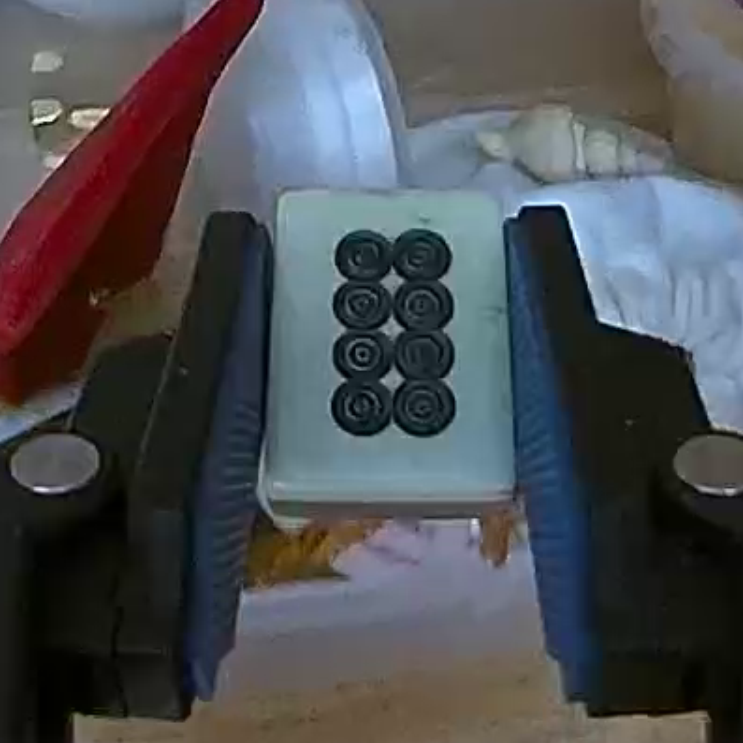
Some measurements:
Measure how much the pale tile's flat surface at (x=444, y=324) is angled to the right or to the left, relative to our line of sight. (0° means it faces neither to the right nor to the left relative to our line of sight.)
6 deg to the right
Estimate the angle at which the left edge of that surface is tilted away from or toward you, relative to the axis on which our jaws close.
3 deg toward me
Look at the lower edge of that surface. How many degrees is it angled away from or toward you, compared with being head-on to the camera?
19 deg toward me
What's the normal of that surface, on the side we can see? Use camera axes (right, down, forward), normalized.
(0.05, -0.29, -0.96)
